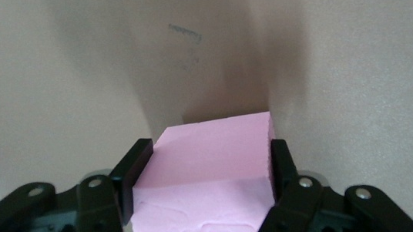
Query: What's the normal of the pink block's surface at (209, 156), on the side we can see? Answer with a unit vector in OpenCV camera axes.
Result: (-0.22, -0.90, -0.39)
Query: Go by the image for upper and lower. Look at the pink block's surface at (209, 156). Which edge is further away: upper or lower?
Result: upper
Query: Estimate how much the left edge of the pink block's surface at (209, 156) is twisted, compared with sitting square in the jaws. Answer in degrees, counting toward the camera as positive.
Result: -10
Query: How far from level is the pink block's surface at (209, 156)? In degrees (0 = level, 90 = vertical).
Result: 90°
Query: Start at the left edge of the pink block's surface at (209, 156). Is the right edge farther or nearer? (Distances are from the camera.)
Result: nearer
